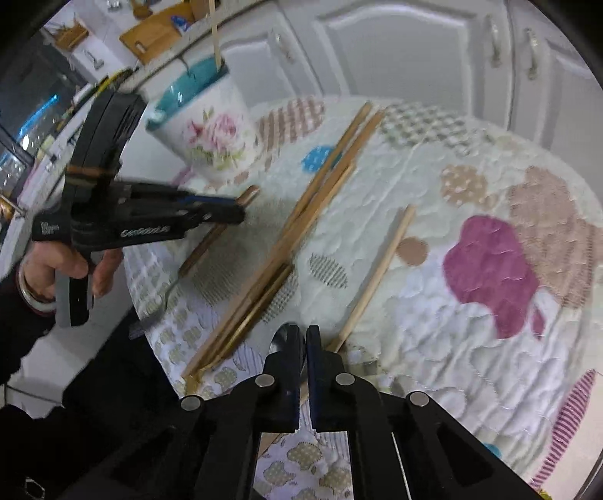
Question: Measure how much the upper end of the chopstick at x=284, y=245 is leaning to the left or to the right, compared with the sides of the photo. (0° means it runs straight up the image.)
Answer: 36 degrees right

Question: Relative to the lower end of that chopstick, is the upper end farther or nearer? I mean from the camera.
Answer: Farther

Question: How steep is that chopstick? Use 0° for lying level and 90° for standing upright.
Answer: 2 degrees

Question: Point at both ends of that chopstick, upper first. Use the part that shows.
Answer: x=387, y=113 and x=190, y=382

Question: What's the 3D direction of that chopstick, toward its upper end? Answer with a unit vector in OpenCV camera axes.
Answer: x=0.56, y=-0.79, z=0.26

